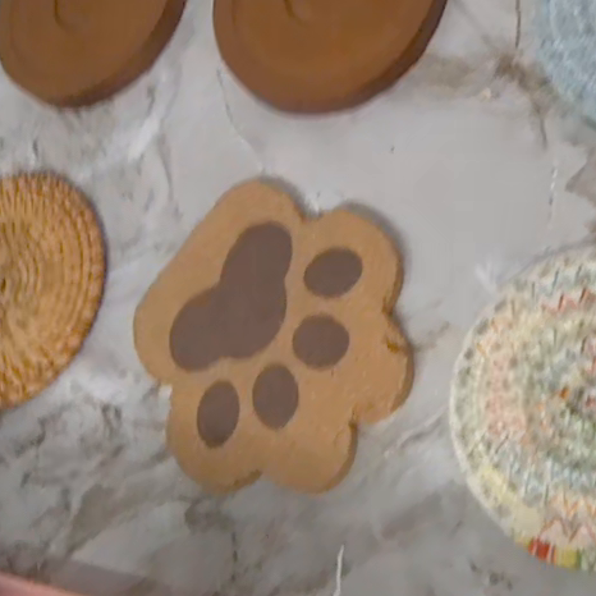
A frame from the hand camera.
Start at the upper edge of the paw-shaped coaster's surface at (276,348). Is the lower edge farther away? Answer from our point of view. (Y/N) N
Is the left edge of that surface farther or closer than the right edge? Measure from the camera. farther
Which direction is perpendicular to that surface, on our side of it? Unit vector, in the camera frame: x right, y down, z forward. (-0.44, -0.30, -0.85)
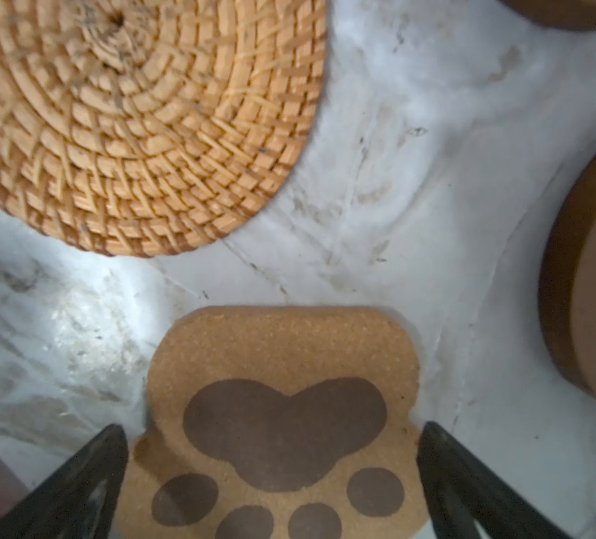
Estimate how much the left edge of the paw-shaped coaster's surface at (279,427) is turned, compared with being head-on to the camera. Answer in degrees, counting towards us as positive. 7
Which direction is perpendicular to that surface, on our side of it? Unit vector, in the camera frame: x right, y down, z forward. (0.16, 0.25, -0.96)
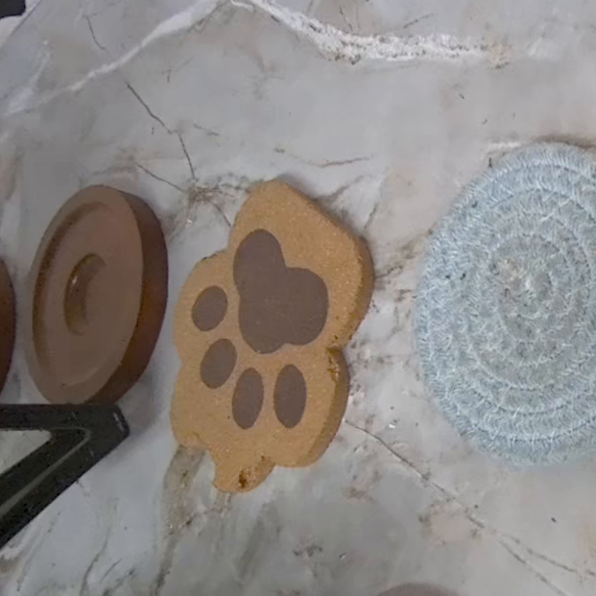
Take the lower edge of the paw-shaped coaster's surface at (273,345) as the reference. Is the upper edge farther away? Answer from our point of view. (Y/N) Y
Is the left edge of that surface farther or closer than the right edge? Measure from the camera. farther
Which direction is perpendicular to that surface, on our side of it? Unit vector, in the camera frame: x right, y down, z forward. (-0.78, -0.20, -0.59)
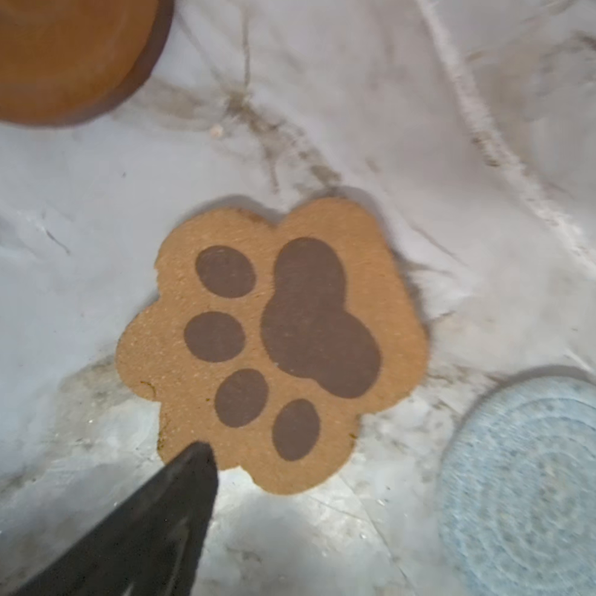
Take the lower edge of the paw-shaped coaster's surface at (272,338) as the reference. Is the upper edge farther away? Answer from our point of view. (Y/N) N
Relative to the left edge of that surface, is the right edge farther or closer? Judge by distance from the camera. closer
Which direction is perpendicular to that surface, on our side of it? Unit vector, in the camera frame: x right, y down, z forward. (-0.18, 0.18, -0.97)
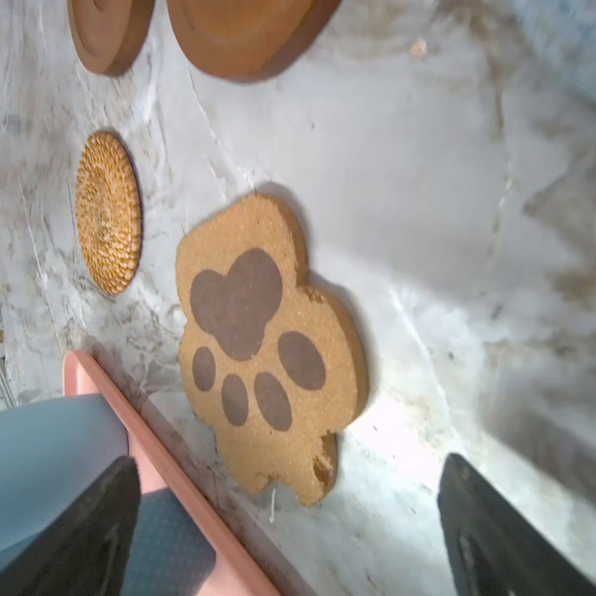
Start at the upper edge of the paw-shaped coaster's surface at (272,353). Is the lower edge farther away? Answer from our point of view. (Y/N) Y
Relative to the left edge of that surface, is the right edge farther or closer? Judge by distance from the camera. closer
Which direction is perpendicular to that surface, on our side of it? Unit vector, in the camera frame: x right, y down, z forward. (-0.66, 0.17, -0.73)
